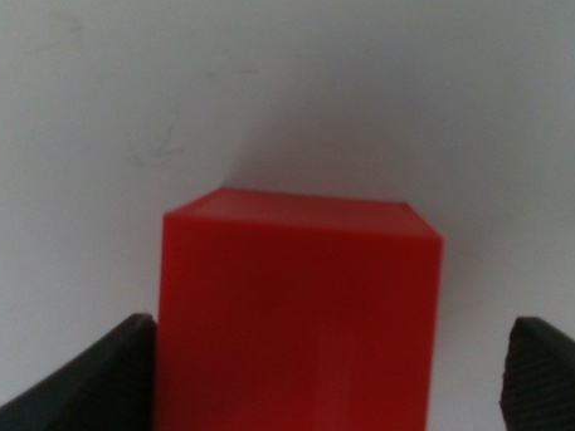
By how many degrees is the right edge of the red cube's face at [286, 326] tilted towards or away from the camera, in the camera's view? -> Towards by 2°.
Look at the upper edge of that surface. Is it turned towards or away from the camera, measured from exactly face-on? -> Towards.
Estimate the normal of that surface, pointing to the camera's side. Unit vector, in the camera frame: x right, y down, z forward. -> (-0.03, 0.13, -0.99)
